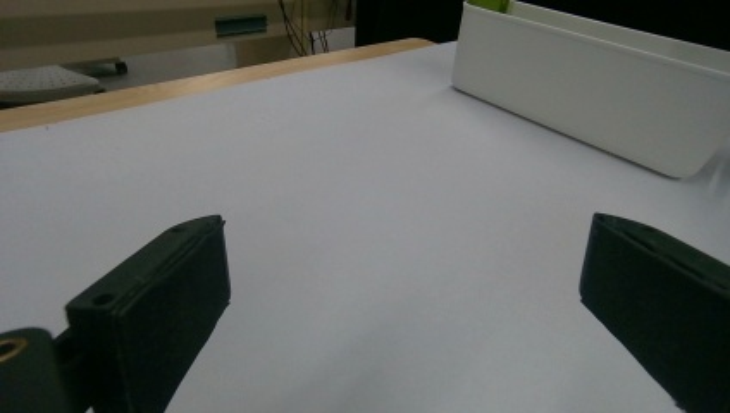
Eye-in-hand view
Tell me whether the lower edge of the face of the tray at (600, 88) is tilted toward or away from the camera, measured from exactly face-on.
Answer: away
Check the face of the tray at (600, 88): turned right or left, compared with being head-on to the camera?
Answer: left
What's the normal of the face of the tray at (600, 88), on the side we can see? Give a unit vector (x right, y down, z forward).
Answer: (-0.70, 0.43, -0.57)
